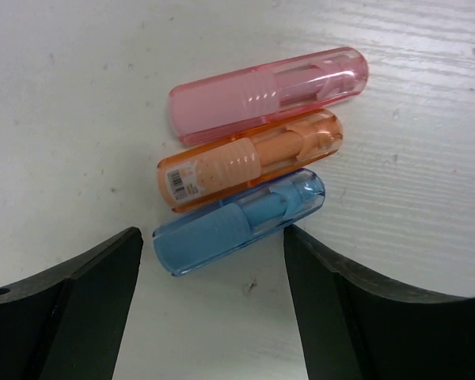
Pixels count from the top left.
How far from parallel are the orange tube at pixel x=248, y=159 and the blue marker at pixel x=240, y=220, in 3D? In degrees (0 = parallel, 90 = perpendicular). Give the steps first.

Ends: right x=340, y=124; left x=161, y=193
Axis, left to right (right, down, forward): x=0.93, y=-0.34, z=-0.16
Other ends: right x=322, y=184; left x=158, y=256
Other axis, left to right: x=0.91, y=-0.41, z=-0.09
Result: 6°.

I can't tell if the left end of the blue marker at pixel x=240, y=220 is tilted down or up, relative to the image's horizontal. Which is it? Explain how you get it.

Ends: left x=158, y=256; right x=322, y=184
Result: Down.

